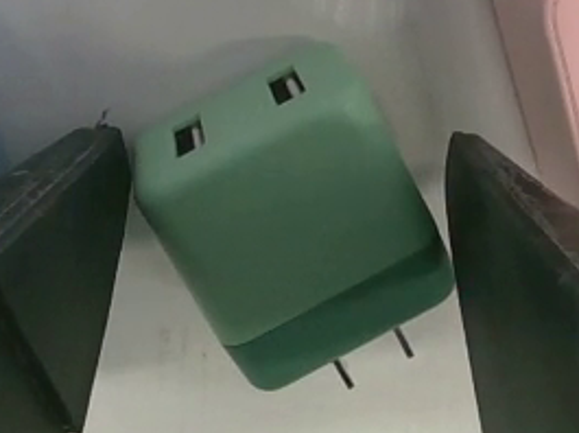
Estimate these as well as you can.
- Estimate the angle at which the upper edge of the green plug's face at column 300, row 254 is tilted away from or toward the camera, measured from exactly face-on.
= 30 deg toward the camera
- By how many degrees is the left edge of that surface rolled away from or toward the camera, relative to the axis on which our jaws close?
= 11 deg toward the camera
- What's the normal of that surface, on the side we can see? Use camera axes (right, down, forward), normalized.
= x=0.15, y=0.45, z=-0.88
